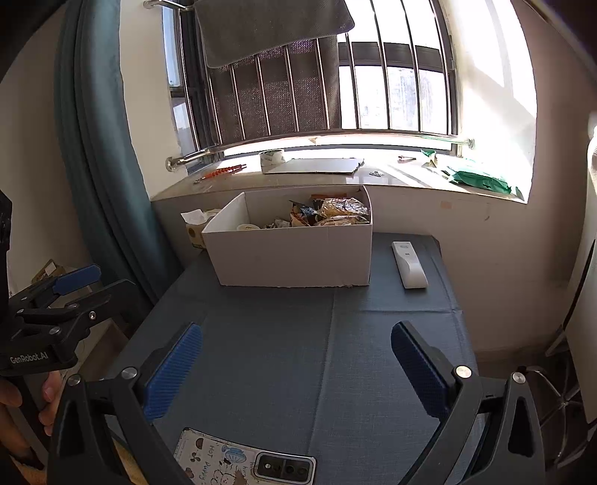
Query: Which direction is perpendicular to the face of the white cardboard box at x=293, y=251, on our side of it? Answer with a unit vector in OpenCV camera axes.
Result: (-0.11, 0.52, -0.84)
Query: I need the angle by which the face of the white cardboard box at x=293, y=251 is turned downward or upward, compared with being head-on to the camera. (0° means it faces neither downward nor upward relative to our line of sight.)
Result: down by 34 degrees
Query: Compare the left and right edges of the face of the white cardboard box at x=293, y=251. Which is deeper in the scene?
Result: left
